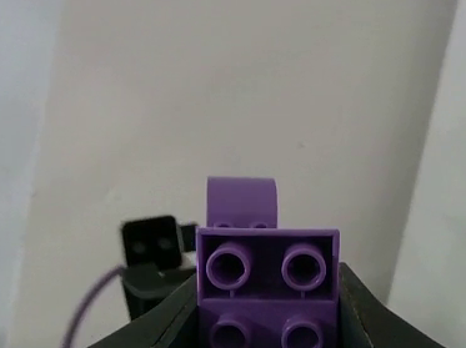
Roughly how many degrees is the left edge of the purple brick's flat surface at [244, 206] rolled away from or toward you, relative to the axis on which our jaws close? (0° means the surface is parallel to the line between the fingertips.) away by 1 deg
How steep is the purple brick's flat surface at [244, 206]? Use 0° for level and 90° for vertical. 80 deg
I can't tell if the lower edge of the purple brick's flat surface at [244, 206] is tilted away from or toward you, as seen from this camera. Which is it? toward
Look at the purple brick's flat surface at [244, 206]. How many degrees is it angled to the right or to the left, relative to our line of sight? left by 7 deg
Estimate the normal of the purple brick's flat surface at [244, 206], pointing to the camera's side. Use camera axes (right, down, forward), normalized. [-0.14, -0.36, -0.92]
